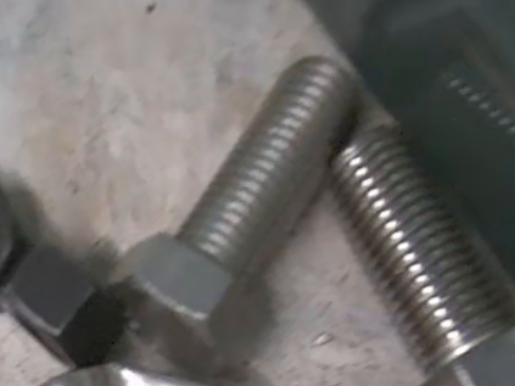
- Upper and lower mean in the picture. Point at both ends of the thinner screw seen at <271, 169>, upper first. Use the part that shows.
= <338, 62> and <211, 264>
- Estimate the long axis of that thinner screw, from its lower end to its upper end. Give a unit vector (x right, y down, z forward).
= (0.51, -0.74, 0.44)
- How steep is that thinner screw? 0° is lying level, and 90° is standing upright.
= 4°
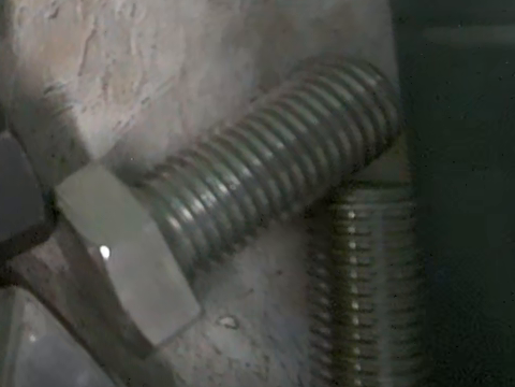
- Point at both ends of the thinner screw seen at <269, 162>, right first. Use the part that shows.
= <391, 81> and <160, 236>
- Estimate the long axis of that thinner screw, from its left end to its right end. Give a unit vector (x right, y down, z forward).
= (0.75, -0.53, 0.40)
